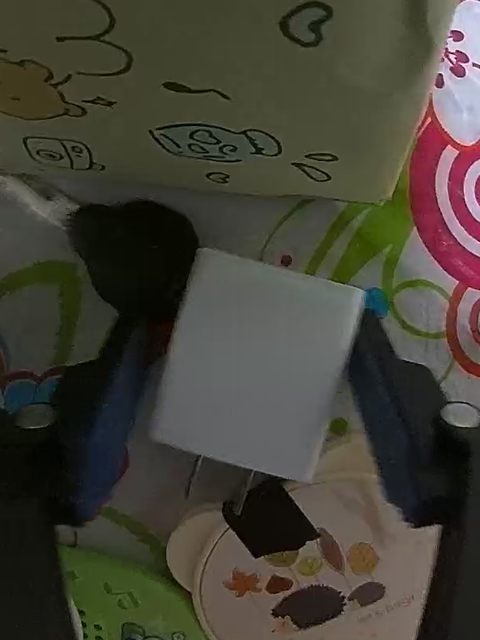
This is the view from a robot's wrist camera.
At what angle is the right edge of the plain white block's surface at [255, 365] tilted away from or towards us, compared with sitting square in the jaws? Towards us by 3 degrees.
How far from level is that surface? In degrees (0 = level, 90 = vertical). 1 degree.
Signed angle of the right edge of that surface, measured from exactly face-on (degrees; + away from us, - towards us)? -2
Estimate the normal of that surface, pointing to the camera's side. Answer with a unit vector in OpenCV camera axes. [-0.06, -0.01, -1.00]
